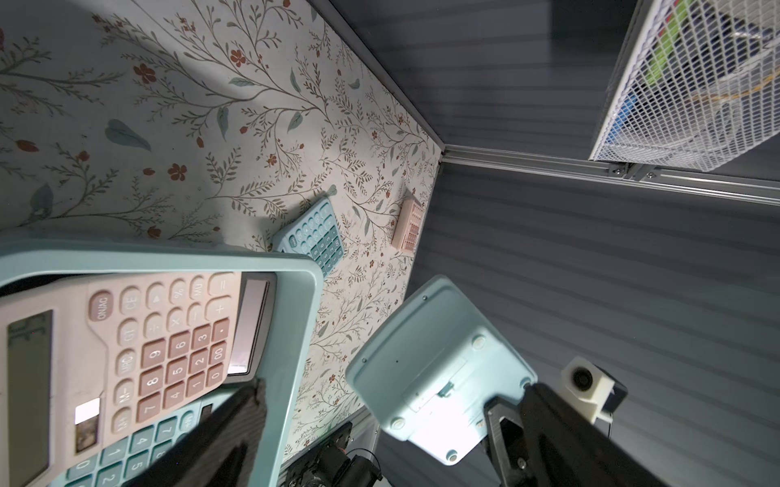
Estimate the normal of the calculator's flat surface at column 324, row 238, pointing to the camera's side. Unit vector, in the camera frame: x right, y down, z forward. (0.89, 0.18, -0.43)
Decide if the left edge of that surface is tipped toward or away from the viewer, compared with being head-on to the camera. Toward
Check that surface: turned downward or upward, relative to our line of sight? Down
